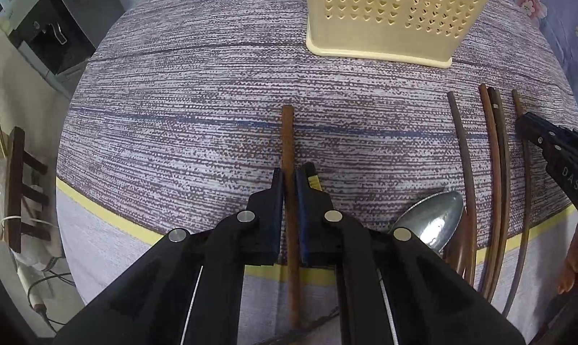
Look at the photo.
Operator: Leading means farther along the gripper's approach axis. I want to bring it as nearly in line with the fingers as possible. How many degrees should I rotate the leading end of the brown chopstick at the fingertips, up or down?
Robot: Turn it 48° down
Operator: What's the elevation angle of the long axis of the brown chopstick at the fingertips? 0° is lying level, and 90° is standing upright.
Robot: 1°
